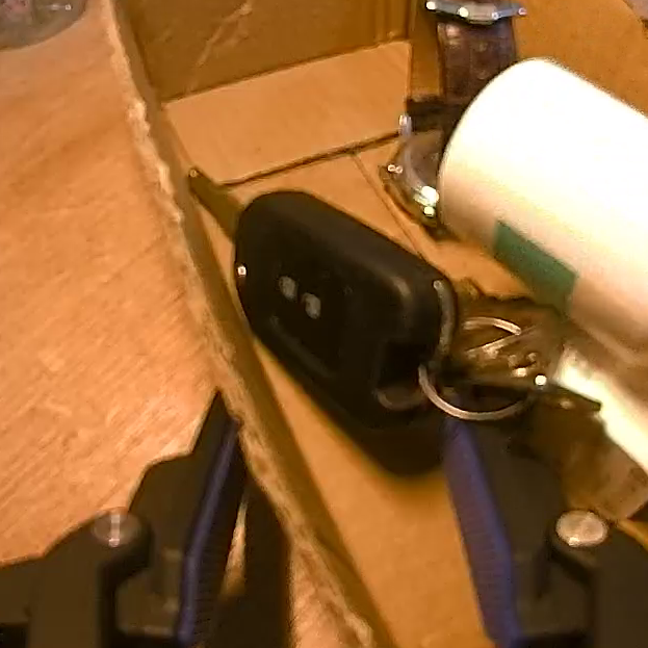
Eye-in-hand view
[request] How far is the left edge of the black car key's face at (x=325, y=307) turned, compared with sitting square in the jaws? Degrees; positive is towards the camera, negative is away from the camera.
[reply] -51
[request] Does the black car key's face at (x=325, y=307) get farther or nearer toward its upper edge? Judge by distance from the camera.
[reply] Nearer.
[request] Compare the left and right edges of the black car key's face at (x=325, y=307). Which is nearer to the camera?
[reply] The right edge.
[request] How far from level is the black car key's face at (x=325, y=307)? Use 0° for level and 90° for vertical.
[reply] 65°.
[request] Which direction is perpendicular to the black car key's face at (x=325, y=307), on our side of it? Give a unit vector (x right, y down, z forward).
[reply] (-0.78, 0.14, -0.61)
